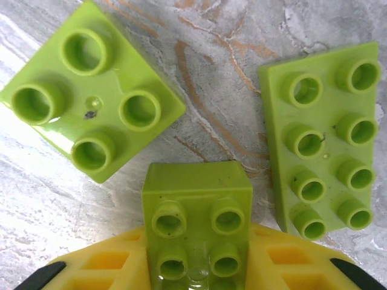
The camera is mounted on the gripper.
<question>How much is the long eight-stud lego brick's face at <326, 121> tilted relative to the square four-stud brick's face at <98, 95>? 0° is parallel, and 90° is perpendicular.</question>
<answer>3 degrees</answer>
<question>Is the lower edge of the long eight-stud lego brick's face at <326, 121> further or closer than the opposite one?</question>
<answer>further</answer>
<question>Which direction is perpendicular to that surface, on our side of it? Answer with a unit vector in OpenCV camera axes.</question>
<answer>(0.03, 0.34, -0.94)</answer>
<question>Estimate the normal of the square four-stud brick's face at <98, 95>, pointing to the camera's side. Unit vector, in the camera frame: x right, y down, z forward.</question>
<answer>(0.07, 0.31, -0.95)</answer>
